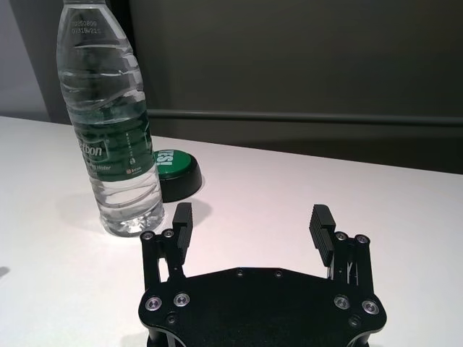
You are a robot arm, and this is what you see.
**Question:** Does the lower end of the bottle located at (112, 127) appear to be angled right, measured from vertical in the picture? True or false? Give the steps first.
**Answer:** Ends: lower (138, 234); upper (82, 0)
Result: True

